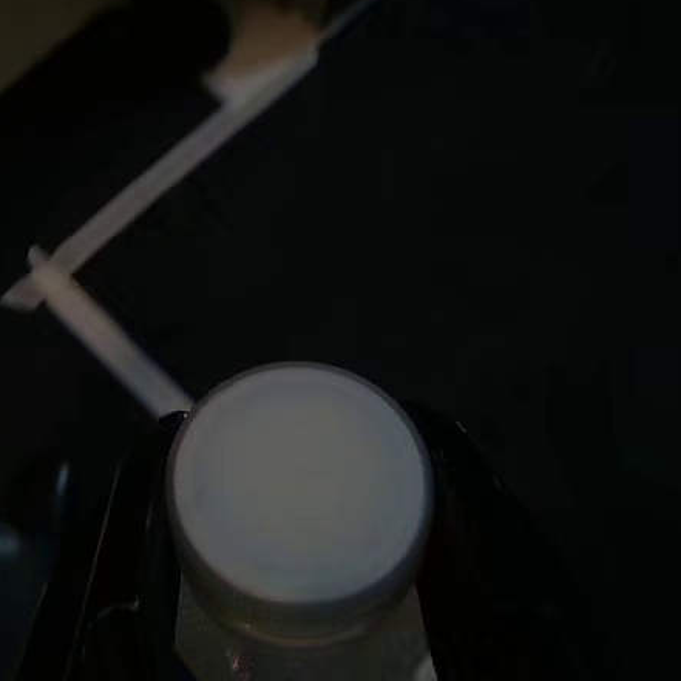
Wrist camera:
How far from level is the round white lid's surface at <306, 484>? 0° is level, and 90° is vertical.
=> 24°
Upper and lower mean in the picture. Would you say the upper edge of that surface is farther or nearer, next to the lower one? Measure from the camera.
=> farther
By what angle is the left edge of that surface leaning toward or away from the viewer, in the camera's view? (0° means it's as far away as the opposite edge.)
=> 5° toward
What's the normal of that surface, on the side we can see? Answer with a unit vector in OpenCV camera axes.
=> (0.12, -0.55, -0.83)
